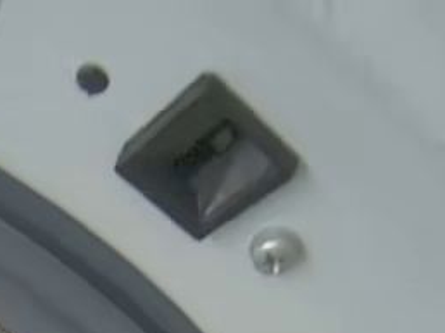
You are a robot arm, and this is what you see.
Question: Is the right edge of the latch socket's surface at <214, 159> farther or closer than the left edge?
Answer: Closer.

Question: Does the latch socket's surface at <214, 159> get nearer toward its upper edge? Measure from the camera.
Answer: Yes.

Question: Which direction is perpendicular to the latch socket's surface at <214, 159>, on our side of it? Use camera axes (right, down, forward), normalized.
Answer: [-0.18, 0.67, -0.72]

